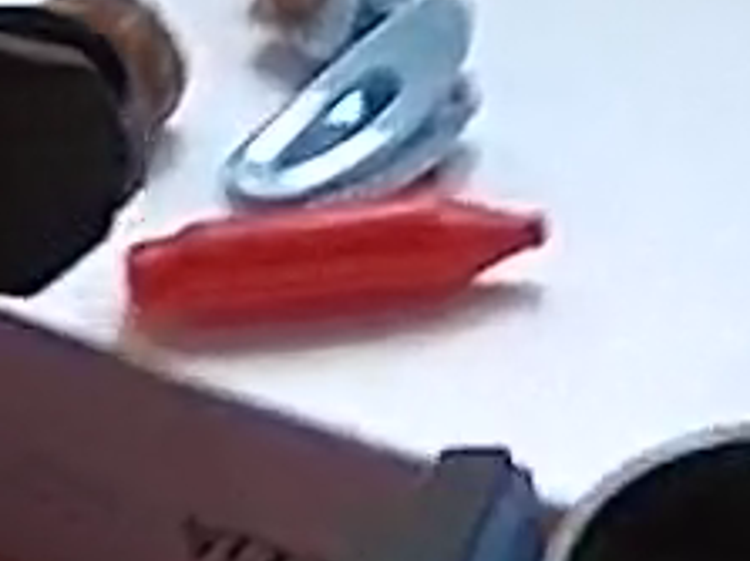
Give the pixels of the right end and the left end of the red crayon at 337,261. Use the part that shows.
547,230 and 126,290
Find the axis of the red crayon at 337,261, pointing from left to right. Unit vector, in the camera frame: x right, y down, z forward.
x=0.99, y=-0.15, z=0.09
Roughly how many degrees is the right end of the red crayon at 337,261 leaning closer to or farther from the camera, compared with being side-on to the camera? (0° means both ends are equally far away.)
4° farther.
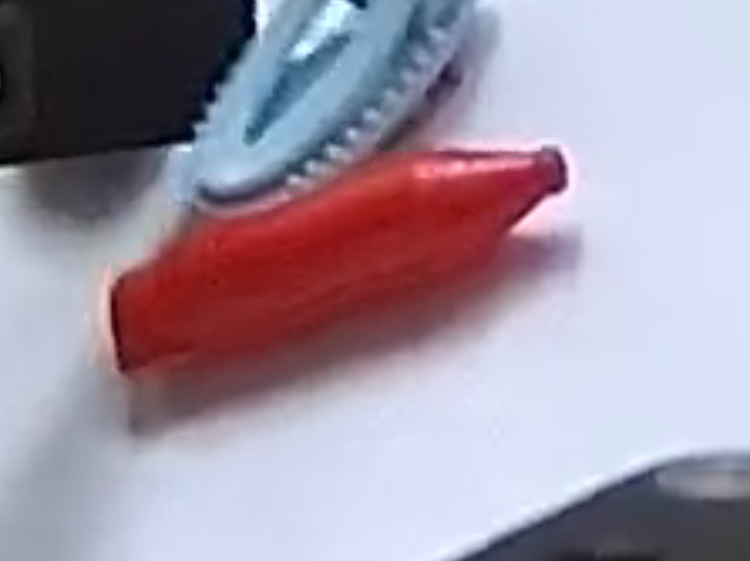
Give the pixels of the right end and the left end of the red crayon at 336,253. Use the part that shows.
569,174 and 105,331
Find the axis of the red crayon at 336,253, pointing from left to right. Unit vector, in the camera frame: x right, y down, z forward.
x=0.92, y=-0.31, z=-0.24
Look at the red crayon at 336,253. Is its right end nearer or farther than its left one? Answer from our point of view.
Nearer.
